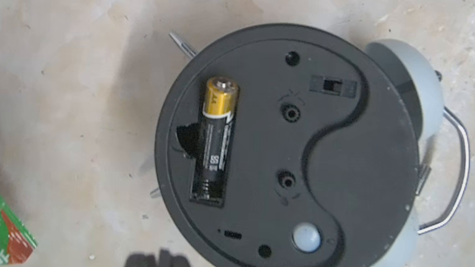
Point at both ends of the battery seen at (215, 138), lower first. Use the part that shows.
(207, 204) and (223, 76)
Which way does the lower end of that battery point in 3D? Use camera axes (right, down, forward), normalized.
x=-0.16, y=0.91, z=0.38
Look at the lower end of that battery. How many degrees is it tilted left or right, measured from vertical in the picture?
7° left
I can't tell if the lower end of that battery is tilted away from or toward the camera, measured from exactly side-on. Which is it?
Away
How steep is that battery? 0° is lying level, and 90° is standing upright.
6°
